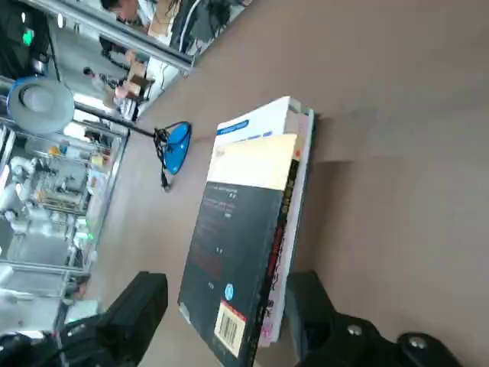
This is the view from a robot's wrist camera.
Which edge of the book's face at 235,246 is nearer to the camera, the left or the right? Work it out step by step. Normal (right, down, forward): [-0.83, -0.24, -0.50]
Result: the right edge
